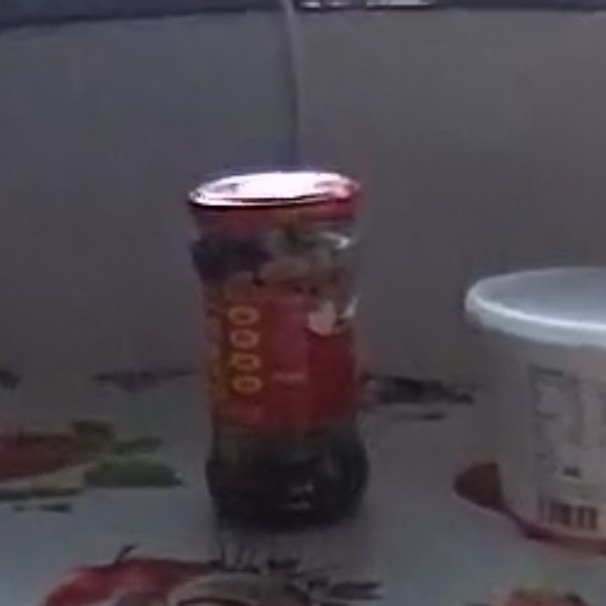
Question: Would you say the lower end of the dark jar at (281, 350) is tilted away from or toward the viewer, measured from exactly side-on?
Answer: Away from the viewer

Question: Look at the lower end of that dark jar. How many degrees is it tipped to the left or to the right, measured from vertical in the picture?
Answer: To the right by 4 degrees

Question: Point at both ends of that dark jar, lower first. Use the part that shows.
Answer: (293, 529) and (269, 172)

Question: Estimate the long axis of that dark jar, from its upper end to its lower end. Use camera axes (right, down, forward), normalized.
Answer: x=0.06, y=0.97, z=0.25

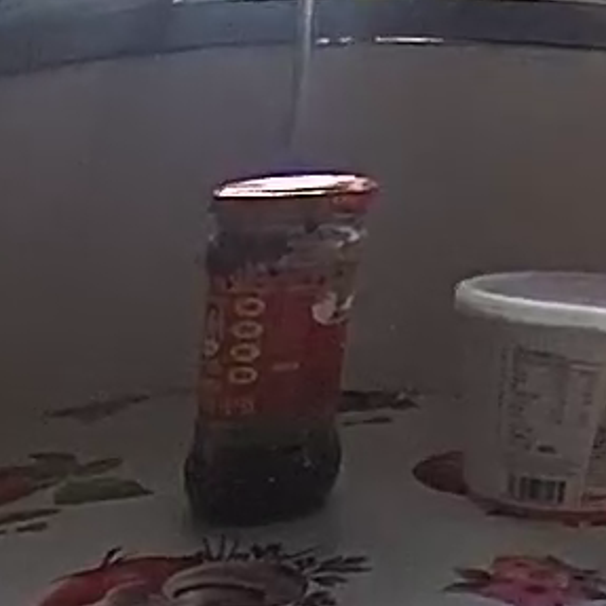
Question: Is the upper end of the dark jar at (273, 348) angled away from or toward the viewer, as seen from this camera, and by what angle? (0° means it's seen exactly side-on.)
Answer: Toward the viewer by 12 degrees

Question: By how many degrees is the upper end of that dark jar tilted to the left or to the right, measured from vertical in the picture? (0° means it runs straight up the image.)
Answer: To the right by 7 degrees

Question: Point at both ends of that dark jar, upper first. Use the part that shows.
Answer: (299, 171) and (259, 527)

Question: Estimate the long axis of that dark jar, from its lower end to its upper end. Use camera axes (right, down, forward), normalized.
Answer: x=0.04, y=-0.98, z=-0.17

